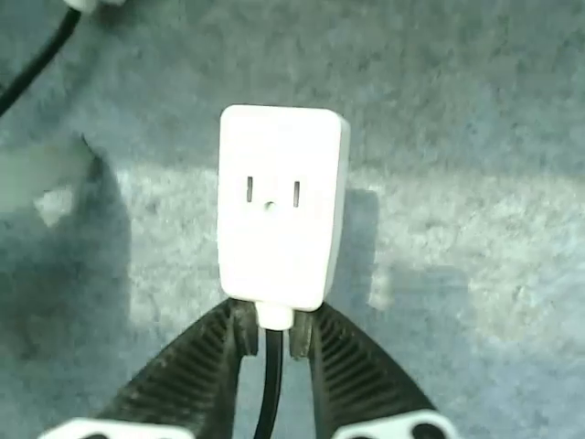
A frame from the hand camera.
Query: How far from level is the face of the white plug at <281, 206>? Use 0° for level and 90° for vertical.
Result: 10 deg
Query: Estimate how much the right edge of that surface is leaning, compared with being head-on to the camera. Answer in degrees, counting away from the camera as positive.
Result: -14
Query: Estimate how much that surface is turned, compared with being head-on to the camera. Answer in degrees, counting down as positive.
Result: 9
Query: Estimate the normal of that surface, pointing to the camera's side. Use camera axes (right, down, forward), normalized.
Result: x=-0.21, y=0.18, z=-0.96
